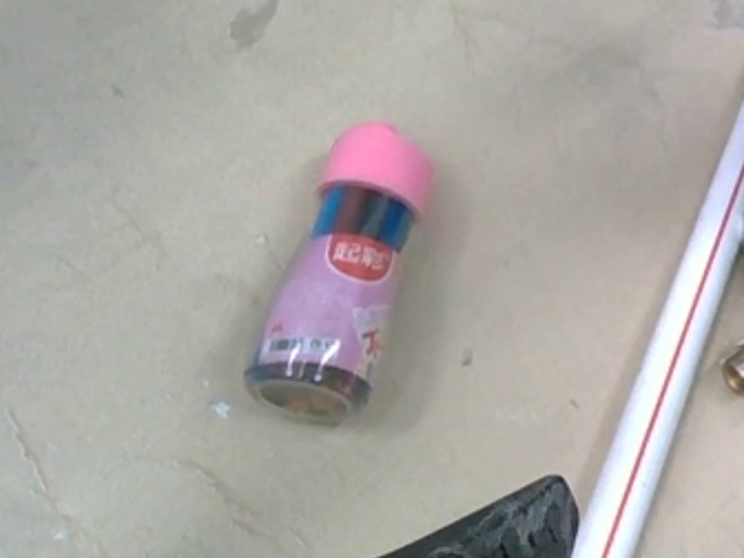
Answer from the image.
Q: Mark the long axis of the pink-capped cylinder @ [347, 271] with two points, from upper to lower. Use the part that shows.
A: [395, 127] and [298, 419]
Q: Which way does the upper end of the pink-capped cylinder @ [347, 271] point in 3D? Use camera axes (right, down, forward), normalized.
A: (0.24, -0.84, 0.48)
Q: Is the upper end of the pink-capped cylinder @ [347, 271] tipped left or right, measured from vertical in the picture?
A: right
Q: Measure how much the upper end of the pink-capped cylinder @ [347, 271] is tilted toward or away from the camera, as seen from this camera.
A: 29 deg away
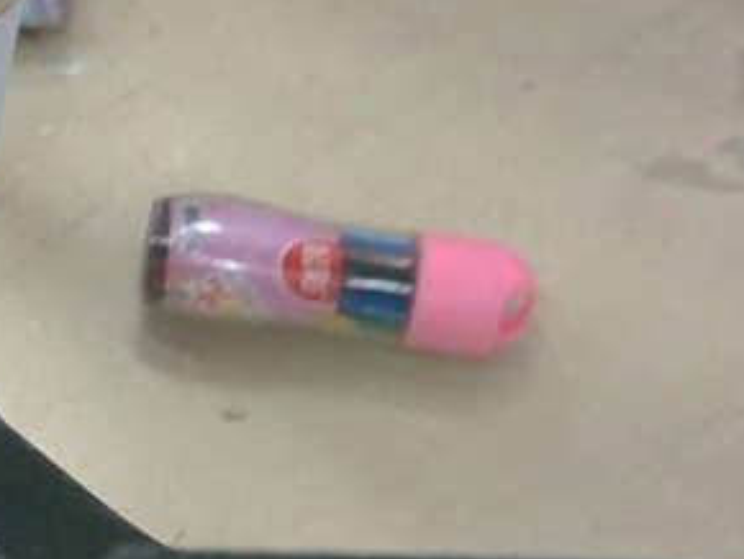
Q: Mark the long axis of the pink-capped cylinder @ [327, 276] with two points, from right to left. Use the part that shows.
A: [531, 316] and [146, 241]
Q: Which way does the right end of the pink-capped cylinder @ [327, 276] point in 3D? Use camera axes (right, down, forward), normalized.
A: (0.97, 0.20, 0.14)
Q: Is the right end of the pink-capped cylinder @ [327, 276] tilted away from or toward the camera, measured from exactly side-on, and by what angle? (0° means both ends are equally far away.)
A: 6 deg away
